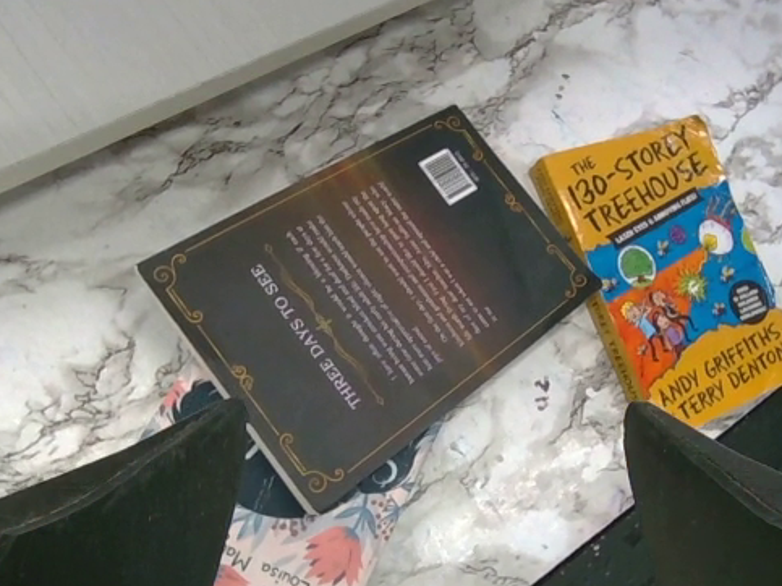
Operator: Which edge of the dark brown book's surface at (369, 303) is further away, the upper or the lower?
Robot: the upper edge
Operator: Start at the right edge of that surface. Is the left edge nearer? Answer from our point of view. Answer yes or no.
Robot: yes
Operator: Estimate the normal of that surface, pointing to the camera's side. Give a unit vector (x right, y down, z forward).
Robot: (0.25, -0.33, -0.91)
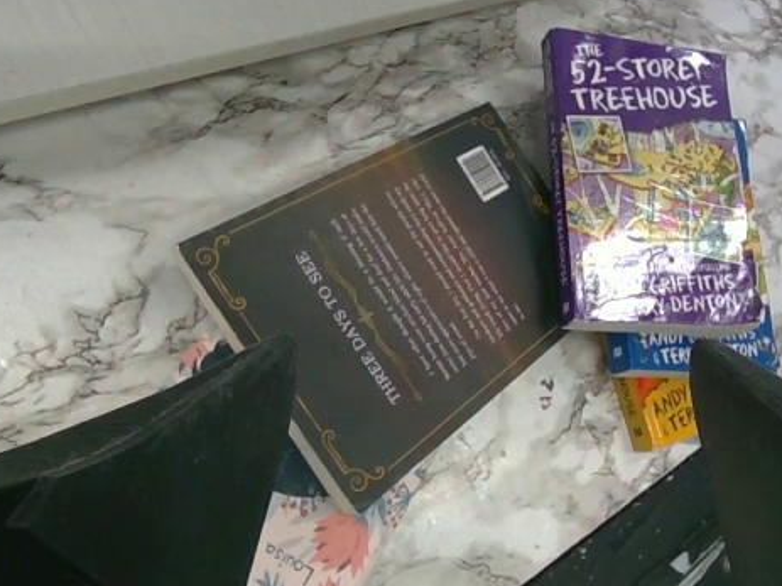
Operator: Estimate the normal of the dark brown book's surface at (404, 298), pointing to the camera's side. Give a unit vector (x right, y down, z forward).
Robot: (0.40, -0.25, -0.88)
